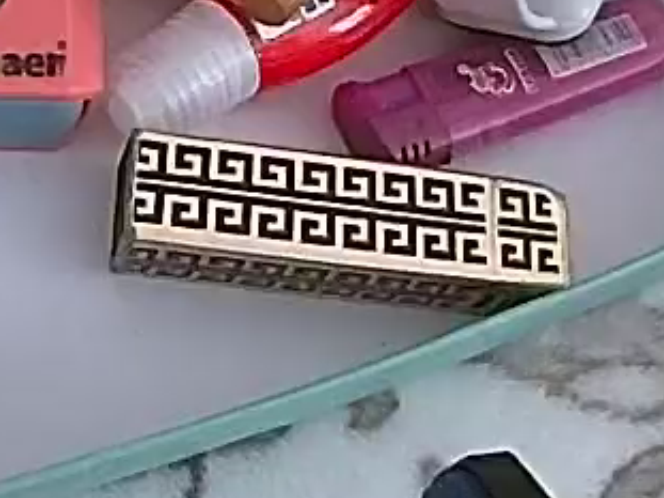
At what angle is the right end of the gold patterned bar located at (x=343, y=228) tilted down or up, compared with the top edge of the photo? Down by 8°.
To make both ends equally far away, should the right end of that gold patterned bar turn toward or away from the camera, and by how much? Turn it toward the camera by 17°.
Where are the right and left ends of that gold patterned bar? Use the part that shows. (x=571, y=259) and (x=114, y=195)
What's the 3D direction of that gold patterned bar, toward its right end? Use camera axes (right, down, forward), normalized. (0.95, 0.14, 0.27)
